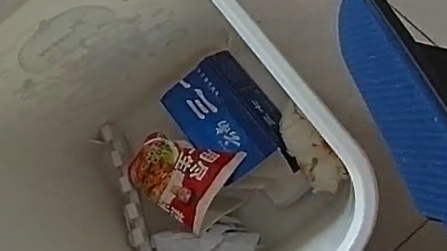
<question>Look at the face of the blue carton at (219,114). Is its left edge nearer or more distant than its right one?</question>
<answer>more distant</answer>
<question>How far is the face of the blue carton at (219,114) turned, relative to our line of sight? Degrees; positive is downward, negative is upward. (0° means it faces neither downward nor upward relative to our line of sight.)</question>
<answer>-6</answer>
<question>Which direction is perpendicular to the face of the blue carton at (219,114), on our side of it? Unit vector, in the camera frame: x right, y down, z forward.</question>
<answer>(-0.20, -0.08, -0.98)</answer>
